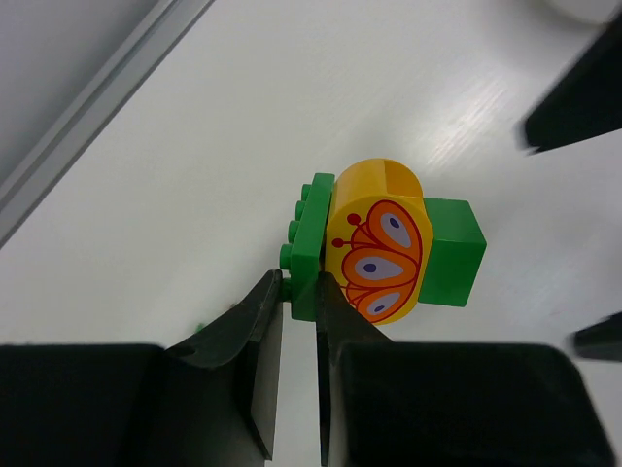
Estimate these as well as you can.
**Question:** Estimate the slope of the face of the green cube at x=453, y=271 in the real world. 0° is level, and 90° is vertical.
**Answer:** 32°.

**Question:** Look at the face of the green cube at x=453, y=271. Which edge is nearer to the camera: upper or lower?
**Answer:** Upper.

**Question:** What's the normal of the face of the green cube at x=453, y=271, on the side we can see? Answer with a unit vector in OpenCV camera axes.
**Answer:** (-0.13, 0.56, -0.82)

